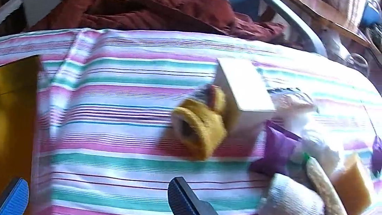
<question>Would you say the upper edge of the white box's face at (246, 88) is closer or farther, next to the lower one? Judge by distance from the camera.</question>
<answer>farther</answer>
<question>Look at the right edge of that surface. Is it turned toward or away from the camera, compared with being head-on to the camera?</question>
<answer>away</answer>
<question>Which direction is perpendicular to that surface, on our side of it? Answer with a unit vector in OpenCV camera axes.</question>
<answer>[0.18, -0.67, -0.72]</answer>
